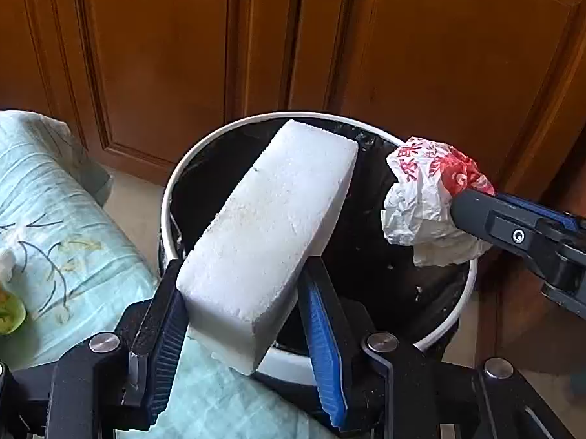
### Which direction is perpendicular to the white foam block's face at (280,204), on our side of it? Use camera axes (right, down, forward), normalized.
(0.10, -0.58, -0.81)

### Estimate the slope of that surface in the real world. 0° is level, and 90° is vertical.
3 degrees

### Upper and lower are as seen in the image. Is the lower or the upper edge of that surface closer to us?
lower

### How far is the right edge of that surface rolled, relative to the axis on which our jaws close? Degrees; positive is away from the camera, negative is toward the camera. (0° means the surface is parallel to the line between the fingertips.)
-1

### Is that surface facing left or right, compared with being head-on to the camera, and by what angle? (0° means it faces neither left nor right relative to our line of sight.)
6 degrees right

